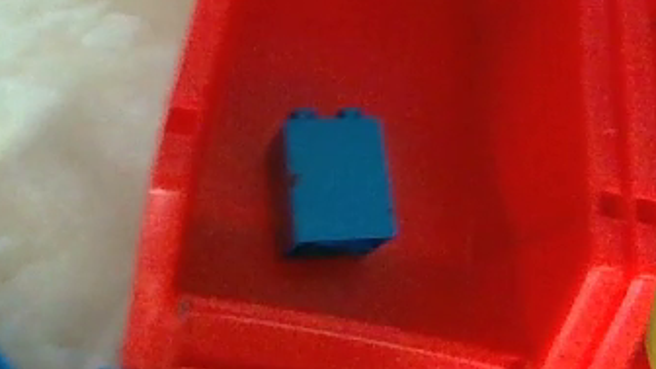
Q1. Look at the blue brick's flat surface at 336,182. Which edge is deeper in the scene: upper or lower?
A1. the upper edge

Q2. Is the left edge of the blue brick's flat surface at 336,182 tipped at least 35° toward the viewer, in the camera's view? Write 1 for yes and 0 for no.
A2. 0

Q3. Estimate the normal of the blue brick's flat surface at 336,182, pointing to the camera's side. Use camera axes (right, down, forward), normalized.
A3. (0.22, -0.26, -0.94)

